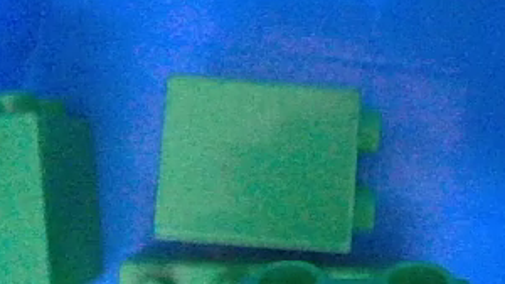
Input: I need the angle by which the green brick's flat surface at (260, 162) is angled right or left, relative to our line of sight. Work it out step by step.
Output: Normal (right, down, forward): (-0.10, -0.04, -0.99)
Result: Left by 5°.
